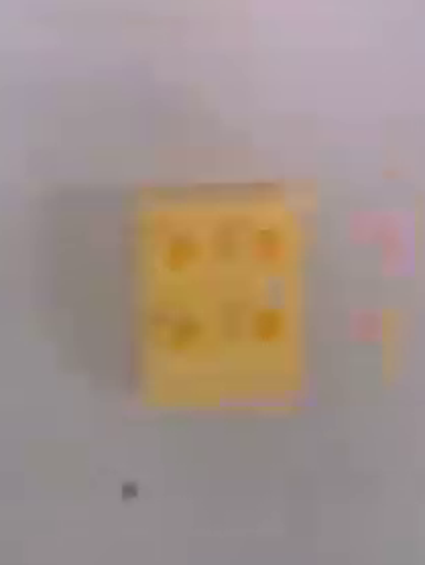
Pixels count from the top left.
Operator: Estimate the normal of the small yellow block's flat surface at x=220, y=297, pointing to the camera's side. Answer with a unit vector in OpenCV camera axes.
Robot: x=0.11, y=0.24, z=-0.97
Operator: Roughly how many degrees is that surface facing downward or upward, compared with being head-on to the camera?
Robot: down by 15 degrees
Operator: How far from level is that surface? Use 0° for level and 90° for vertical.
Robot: 0 degrees
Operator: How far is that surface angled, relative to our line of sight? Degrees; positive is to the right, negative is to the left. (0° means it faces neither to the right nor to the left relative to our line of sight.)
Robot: 7
